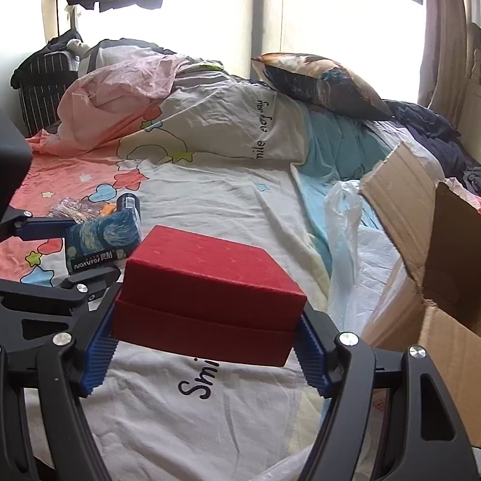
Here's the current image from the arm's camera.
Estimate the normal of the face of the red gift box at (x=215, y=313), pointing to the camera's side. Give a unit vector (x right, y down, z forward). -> (0.17, 0.20, -0.97)
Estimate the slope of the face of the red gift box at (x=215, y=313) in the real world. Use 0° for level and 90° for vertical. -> 57 degrees
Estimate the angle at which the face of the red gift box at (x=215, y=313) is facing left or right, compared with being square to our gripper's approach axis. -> 2 degrees right
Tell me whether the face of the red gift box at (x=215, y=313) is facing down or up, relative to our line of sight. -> down
